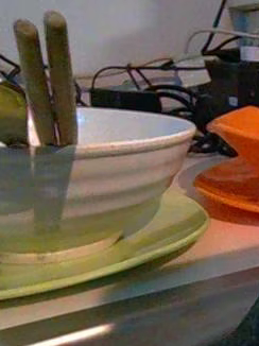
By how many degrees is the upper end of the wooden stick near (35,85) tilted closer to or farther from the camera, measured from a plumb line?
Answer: 14° closer to the camera
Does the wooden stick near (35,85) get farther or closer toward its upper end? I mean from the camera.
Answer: Closer
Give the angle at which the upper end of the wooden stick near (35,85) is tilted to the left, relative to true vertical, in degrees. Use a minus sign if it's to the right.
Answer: 3
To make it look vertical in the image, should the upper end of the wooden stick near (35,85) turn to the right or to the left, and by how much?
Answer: Turn it 15° to the right
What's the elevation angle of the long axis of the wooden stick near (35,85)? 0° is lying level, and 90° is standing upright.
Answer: 76°
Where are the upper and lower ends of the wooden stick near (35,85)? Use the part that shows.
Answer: (17,19) and (50,143)
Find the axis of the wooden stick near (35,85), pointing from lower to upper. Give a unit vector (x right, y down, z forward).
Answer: x=-0.09, y=-0.89, z=-0.45
